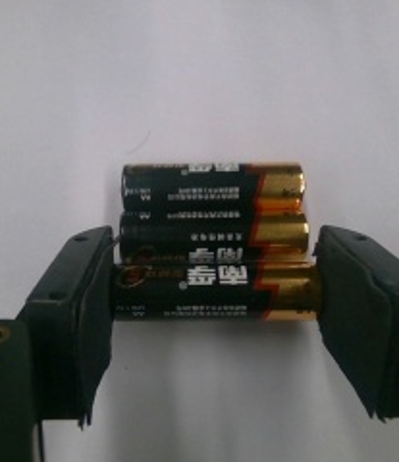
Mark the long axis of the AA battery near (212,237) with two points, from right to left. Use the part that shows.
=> (307,237) and (120,236)
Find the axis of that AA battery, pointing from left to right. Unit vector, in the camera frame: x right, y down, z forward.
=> (1.00, 0.01, 0.02)
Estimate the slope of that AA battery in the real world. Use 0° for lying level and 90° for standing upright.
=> 1 degree
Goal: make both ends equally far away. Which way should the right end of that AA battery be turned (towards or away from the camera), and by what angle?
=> turn it 3 degrees towards the camera
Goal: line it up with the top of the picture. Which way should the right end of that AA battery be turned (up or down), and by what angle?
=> 0 degrees
